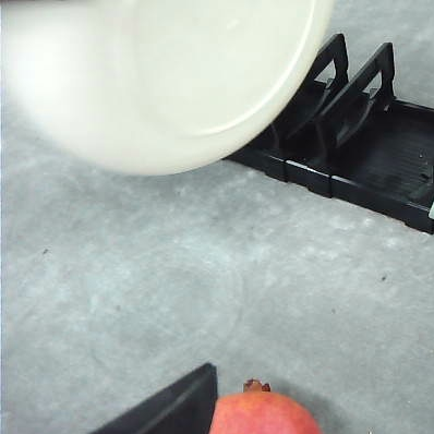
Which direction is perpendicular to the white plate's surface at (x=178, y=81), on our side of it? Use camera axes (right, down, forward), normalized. [0.49, 0.40, -0.77]
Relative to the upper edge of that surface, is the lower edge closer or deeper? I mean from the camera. Deeper.
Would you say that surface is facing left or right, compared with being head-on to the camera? Right.
